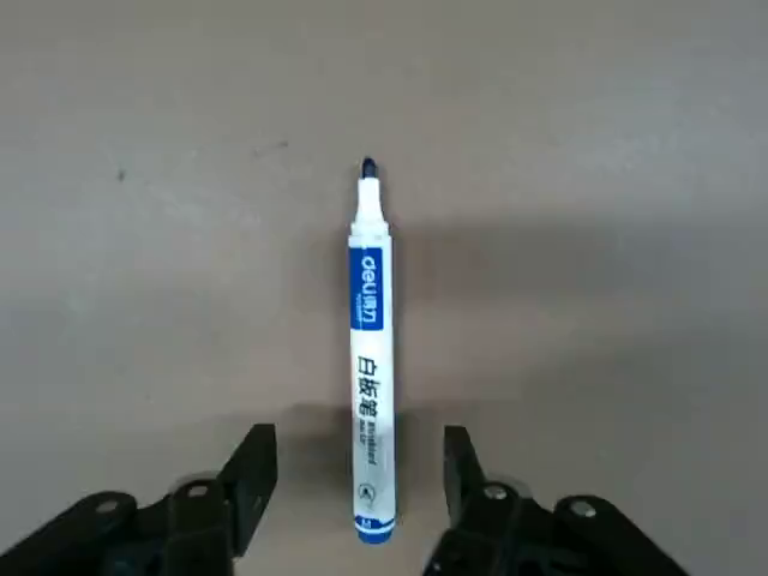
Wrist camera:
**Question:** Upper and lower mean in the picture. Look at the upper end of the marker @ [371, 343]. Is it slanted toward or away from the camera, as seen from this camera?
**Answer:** toward

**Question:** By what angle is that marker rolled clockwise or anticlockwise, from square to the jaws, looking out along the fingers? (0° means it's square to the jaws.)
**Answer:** 0°

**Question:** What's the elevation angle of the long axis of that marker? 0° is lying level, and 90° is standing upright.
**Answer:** 0°

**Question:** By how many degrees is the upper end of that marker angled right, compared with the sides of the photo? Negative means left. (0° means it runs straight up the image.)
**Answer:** -1

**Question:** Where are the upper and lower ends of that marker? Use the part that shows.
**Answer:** [368, 157] and [374, 543]

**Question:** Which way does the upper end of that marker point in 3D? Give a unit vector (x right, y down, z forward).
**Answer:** [-0.01, -1.00, -0.09]

